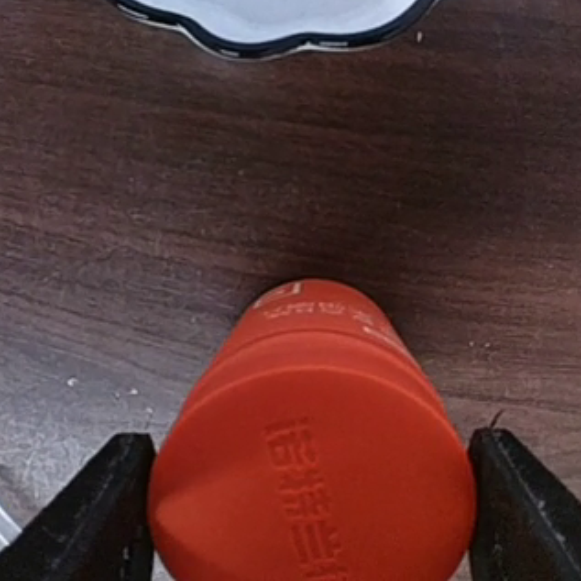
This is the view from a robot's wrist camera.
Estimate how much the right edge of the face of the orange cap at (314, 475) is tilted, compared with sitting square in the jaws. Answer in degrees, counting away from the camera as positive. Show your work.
Normal (right, down, forward): [0.01, -0.09, -1.00]
Line between the fingertips: [1.00, -0.01, -0.03]
Result: 2
